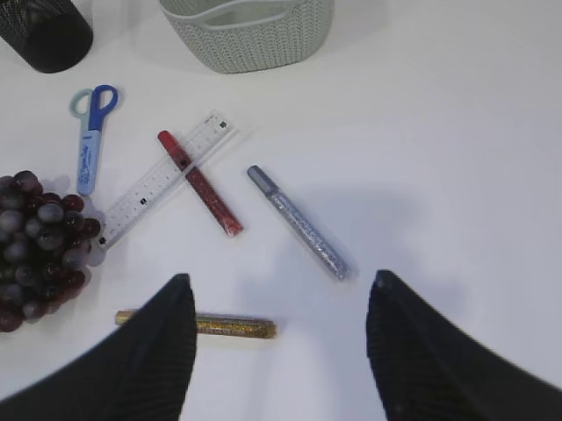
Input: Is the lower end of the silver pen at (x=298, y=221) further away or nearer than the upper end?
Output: Nearer.
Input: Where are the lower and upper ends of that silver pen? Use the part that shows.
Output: (x=347, y=278) and (x=250, y=167)
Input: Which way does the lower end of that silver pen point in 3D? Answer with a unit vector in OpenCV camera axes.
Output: (0.61, 0.70, -0.37)
